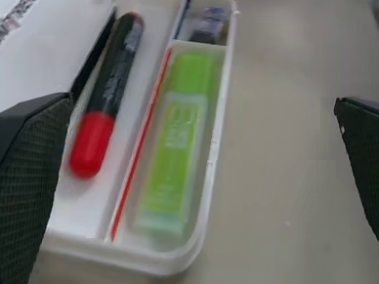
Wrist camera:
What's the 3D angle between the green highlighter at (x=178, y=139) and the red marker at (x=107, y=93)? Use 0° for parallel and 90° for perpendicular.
2 degrees
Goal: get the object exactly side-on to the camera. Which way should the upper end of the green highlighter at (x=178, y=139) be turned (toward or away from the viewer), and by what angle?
turn it 36 degrees toward the viewer
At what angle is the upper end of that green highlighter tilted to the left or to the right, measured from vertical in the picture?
9 degrees right
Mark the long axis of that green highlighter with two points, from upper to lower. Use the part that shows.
(x=192, y=50) and (x=162, y=234)
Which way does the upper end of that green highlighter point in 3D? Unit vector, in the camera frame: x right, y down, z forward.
x=0.11, y=-0.82, z=0.56
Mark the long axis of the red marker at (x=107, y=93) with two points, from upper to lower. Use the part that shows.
(x=132, y=12) and (x=82, y=177)
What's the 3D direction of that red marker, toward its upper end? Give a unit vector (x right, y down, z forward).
x=0.09, y=-0.84, z=0.54
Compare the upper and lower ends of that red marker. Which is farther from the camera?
upper
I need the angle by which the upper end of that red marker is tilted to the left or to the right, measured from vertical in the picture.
17 degrees right
